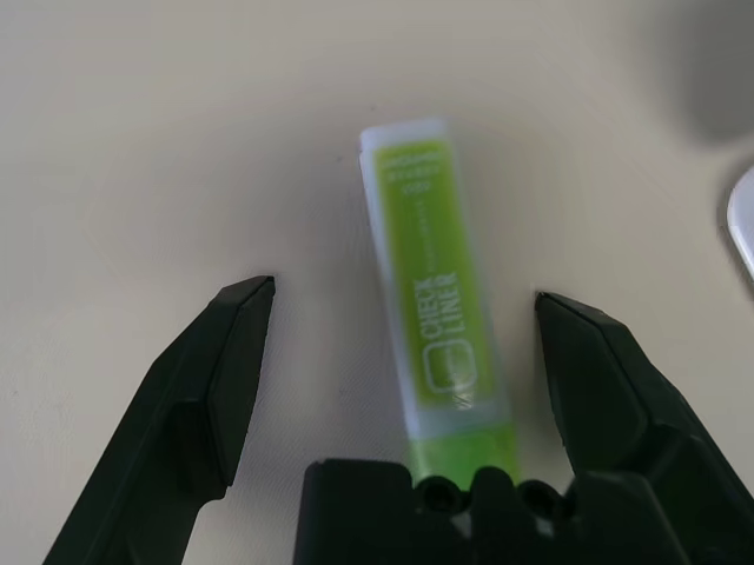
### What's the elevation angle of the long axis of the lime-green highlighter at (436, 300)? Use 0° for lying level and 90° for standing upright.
1°

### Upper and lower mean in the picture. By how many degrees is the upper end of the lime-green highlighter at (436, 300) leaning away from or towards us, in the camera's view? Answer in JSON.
{"direction": "away", "degrees": 2}

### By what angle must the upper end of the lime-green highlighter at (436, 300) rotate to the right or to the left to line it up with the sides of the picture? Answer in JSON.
{"turn": "right", "degrees": 10}

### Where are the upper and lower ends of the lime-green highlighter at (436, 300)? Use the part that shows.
(402, 121) and (469, 487)

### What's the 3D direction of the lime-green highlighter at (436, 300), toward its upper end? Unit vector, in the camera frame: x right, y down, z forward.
[-0.17, -0.98, 0.09]

